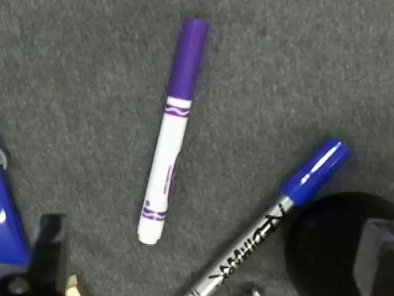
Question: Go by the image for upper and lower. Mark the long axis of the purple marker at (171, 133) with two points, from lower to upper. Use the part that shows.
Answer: (145, 244) and (197, 18)

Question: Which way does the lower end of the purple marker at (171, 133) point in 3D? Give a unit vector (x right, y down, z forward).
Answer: (-0.23, 0.96, 0.18)

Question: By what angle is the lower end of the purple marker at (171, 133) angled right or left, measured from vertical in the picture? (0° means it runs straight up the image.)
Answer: 13° left

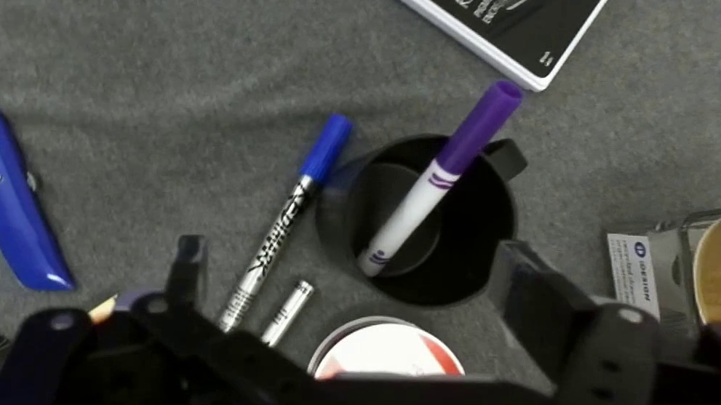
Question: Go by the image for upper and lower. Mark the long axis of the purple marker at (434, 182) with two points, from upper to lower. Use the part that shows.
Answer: (513, 84) and (363, 272)

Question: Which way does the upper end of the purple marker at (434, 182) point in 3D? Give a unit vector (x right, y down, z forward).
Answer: (0.43, -0.65, -0.62)

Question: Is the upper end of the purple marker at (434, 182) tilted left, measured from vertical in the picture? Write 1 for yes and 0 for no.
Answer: 0

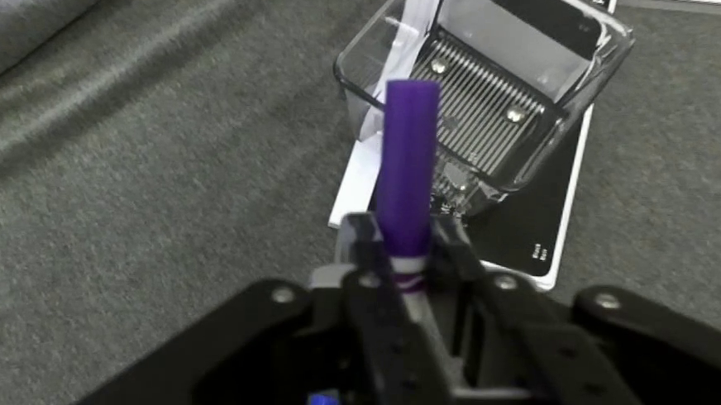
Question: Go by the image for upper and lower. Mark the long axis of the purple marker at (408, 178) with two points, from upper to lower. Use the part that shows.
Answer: (414, 80) and (403, 275)

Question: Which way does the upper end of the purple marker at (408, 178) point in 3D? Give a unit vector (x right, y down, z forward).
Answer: (0.04, -0.98, -0.20)

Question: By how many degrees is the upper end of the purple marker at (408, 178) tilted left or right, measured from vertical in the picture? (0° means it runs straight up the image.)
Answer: 3° right

